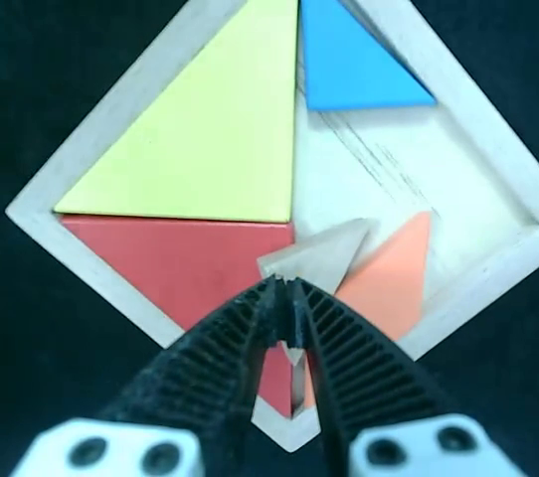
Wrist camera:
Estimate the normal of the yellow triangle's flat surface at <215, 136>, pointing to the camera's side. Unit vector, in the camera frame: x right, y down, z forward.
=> [-0.08, 0.27, -0.96]
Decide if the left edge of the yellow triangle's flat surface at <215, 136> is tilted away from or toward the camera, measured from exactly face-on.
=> away
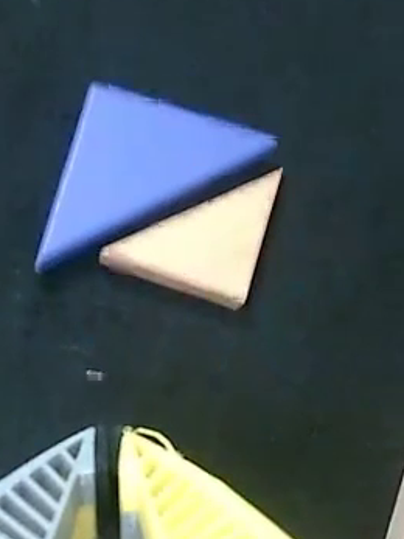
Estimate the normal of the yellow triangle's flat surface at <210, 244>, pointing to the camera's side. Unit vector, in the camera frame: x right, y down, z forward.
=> [0.19, -0.32, -0.93]
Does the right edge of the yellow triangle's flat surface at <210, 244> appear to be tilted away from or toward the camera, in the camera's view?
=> away
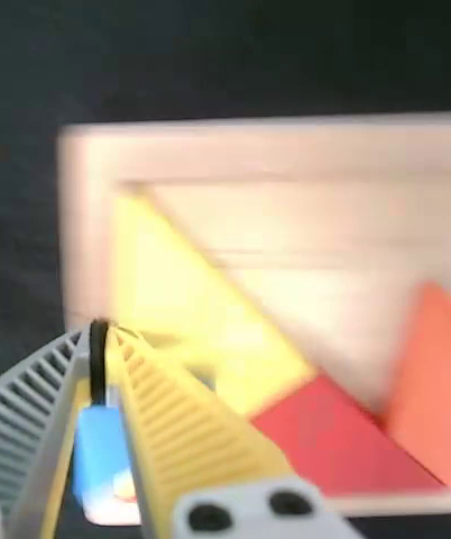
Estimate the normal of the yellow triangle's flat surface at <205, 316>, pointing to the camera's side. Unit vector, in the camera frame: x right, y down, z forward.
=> [0.13, 0.45, -0.88]
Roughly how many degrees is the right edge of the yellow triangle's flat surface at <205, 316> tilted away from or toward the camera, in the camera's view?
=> 6 degrees away
